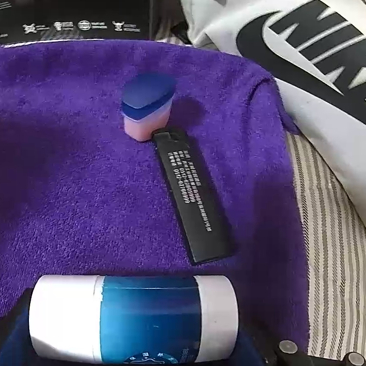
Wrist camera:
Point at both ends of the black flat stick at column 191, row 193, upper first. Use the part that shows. column 165, row 127 and column 215, row 261
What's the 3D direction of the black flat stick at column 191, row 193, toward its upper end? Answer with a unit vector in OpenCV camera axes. (-0.31, -0.84, 0.44)
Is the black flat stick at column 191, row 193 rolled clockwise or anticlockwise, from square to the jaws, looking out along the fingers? Anticlockwise
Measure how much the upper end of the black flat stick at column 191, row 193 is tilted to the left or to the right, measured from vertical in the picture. 20 deg left
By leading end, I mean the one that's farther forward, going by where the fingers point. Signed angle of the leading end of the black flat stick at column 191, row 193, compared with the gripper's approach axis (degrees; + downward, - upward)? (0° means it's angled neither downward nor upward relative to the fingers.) -54
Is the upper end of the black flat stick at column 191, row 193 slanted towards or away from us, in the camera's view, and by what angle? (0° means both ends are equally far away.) 25 deg away
